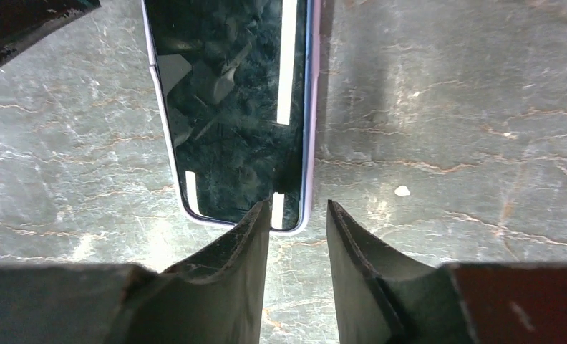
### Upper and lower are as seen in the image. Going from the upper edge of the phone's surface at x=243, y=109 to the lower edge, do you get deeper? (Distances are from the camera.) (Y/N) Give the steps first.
Normal (right, down, forward): (-0.20, 0.41, -0.89)
Result: Y

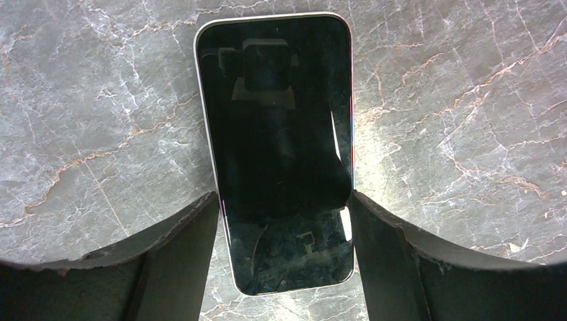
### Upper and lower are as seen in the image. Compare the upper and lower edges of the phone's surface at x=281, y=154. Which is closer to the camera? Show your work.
Normal (right, down, forward): (0.05, 0.29, -0.96)
Result: the upper edge

